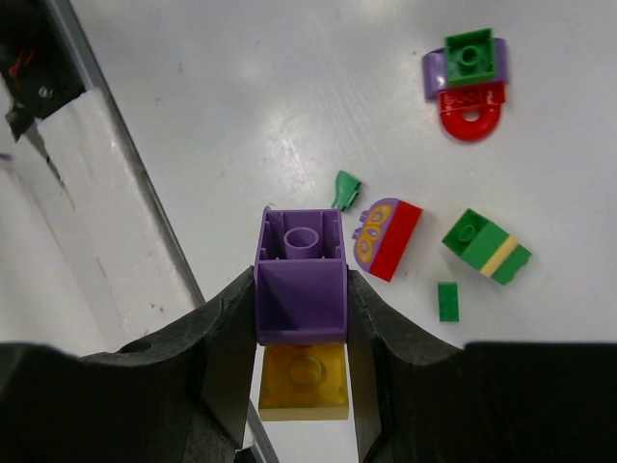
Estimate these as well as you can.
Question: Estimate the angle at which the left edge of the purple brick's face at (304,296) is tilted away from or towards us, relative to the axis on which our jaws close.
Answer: 0 degrees

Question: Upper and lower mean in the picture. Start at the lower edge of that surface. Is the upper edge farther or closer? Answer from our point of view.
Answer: closer

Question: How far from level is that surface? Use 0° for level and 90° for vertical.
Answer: 15 degrees

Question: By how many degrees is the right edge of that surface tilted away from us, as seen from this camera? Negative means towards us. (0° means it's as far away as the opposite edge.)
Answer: -3

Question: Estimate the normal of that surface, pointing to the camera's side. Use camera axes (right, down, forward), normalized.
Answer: (-0.03, 0.14, -0.99)

